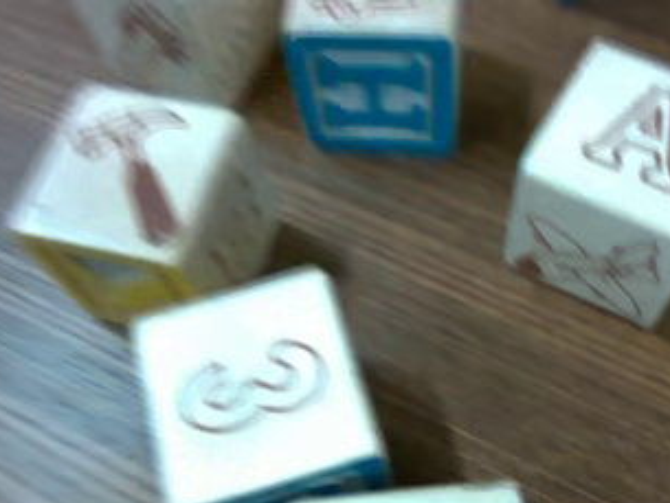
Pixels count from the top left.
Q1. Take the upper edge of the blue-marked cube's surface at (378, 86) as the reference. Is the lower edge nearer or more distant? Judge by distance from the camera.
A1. more distant

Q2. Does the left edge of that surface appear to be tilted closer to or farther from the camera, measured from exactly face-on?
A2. farther

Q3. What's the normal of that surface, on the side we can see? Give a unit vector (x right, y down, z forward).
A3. (-0.14, 0.82, -0.55)

